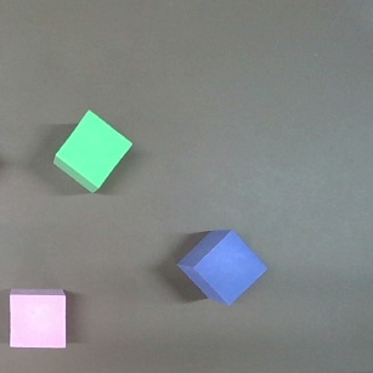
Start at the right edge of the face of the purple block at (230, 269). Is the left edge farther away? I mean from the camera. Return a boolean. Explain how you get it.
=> Normal (right, down, forward): [0.28, -0.10, -0.96]
Result: false
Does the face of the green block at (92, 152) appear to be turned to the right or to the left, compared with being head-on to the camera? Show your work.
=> Normal (right, down, forward): [0.34, -0.07, -0.94]
Result: right
